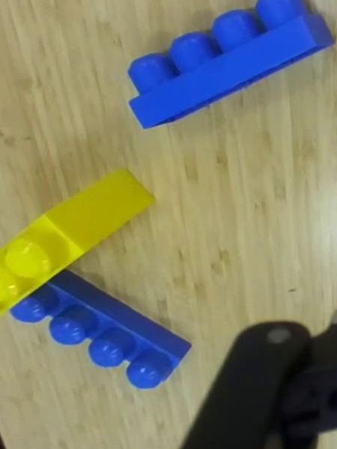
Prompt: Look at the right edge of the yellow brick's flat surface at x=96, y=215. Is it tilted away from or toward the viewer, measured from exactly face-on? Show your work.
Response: Normal (right, down, forward): x=0.60, y=-0.46, z=-0.65
Result: away

